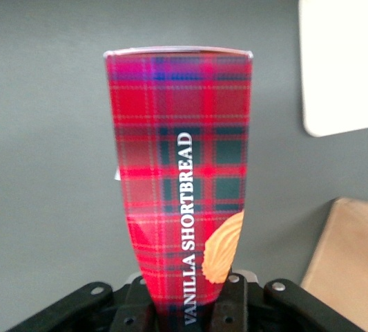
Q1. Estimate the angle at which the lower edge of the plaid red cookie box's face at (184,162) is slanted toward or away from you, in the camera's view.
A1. Away from me by 17 degrees.

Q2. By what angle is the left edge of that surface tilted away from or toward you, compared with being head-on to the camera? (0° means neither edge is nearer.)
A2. Toward me by 1 degree.

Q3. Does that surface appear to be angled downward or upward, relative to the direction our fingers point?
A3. Downward.

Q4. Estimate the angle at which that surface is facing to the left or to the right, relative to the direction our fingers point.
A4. To the right by 7 degrees.

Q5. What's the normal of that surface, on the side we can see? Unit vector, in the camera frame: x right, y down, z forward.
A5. x=0.02, y=0.30, z=-0.95

